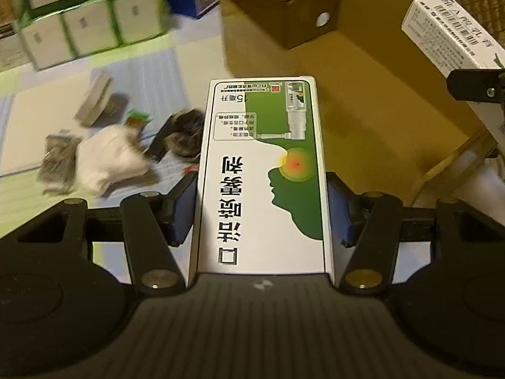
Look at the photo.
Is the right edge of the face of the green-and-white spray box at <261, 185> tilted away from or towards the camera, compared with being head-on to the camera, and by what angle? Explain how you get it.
Normal (right, down, forward): (-0.06, -0.42, -0.90)
Result: Towards by 3°.

